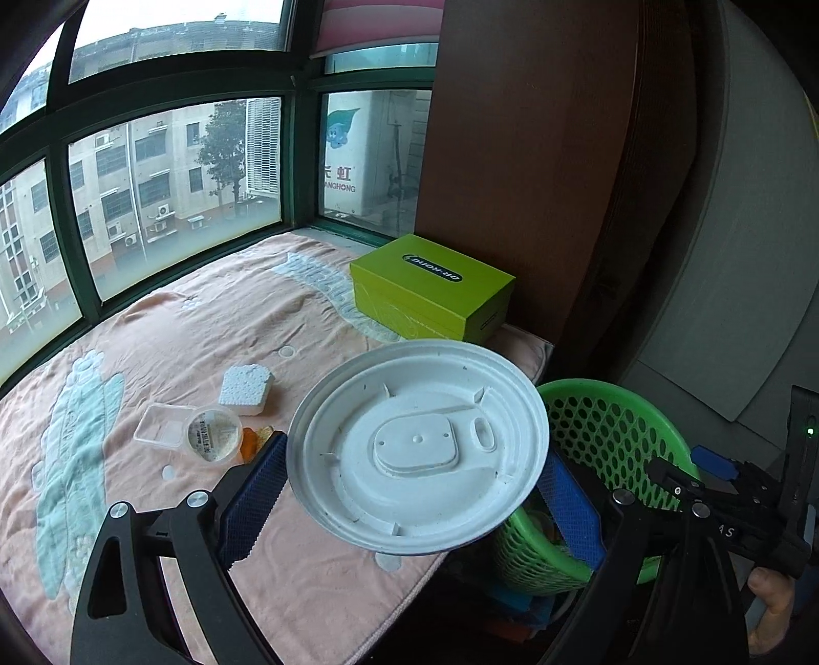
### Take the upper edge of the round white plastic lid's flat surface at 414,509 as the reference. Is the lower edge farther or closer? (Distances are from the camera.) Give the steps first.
Normal (right, down, forward): [-0.14, -0.67, -0.73]
Result: closer

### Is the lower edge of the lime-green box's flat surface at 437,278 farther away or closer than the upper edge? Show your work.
Normal (right, down, forward): [0.00, -0.74, -0.67]
Result: closer

